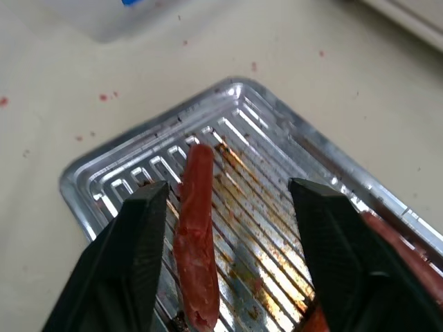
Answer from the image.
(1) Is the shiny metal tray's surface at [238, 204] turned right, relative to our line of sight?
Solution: Yes.
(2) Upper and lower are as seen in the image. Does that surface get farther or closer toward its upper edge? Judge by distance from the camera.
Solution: Farther.
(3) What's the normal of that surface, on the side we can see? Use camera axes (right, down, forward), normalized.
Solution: x=0.09, y=-0.48, z=-0.87
